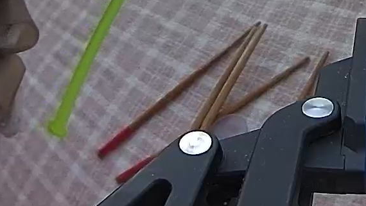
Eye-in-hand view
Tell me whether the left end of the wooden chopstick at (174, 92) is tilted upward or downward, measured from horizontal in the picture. Down.
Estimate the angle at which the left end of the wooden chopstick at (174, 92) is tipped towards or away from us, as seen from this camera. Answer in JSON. {"direction": "away", "degrees": 4}
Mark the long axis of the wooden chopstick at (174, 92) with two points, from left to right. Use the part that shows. (97, 155) and (254, 28)
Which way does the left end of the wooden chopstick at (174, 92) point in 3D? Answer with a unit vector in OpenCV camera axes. x=-0.77, y=0.63, z=0.07
